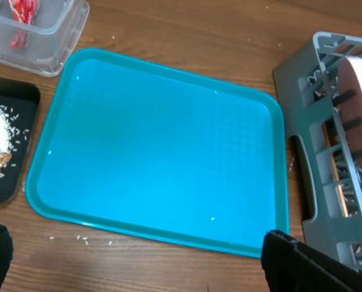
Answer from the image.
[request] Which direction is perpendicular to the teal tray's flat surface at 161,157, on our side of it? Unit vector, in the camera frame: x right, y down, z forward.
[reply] [0.32, -0.35, -0.88]
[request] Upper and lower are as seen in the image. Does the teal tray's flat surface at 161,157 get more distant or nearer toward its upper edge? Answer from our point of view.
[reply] more distant
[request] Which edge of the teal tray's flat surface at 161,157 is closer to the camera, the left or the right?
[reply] left
